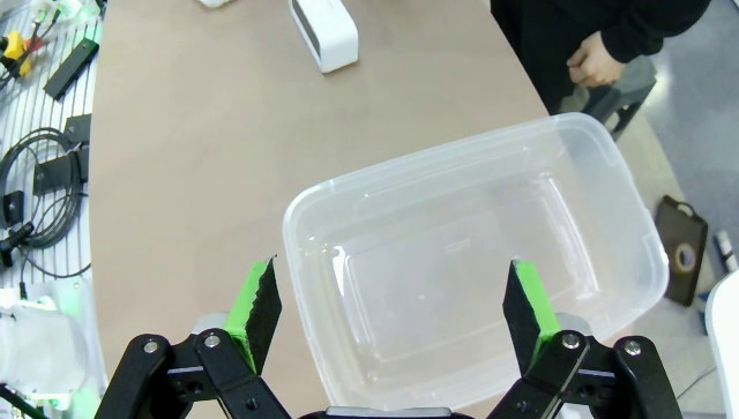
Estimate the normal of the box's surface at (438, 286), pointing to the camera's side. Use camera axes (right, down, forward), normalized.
x=0.01, y=-0.29, z=-0.96
